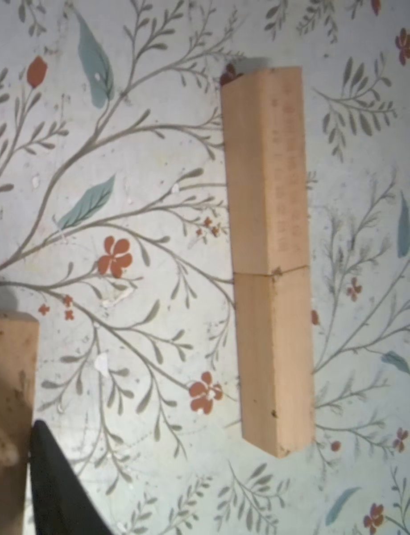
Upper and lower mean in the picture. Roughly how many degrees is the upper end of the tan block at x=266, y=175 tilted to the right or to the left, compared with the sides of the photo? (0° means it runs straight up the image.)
To the left by 3 degrees
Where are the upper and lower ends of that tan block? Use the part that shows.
x=261, y=68 and x=271, y=274
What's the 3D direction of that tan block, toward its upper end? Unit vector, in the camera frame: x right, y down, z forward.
x=-0.06, y=-0.98, z=-0.17
